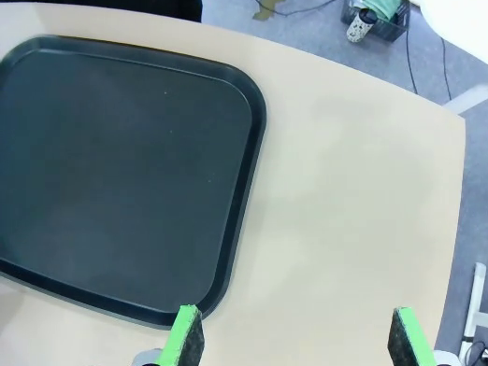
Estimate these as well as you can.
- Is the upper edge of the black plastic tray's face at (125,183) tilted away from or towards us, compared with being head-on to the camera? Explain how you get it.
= Normal (right, down, forward): x=0.08, y=-0.19, z=-0.98
Result: Away from us
